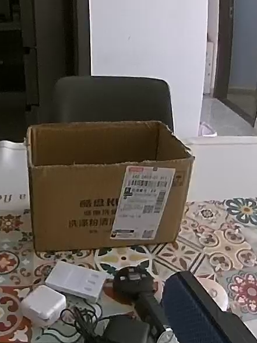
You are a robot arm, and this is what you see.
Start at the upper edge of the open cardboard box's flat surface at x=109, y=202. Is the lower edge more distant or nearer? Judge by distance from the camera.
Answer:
More distant.
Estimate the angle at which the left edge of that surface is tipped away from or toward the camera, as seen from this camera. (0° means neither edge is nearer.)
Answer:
12° toward the camera.
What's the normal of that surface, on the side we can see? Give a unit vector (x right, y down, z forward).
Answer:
(0.23, 0.48, -0.85)
